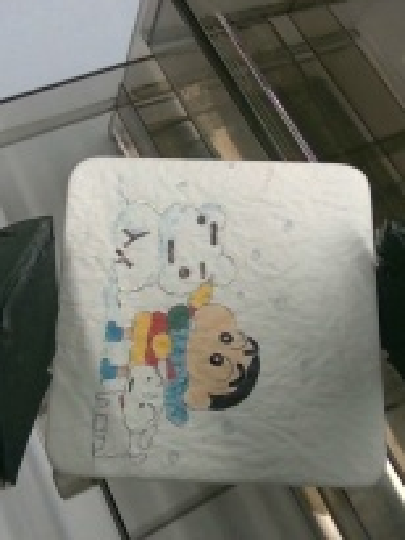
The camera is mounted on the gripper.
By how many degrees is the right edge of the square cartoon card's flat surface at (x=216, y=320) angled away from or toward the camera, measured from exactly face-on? Away by 3°.
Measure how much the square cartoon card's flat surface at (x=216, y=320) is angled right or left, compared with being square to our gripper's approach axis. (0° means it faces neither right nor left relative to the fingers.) Left by 3°.
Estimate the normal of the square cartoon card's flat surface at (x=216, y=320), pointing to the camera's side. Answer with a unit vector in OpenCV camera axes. x=0.02, y=-0.20, z=-0.98
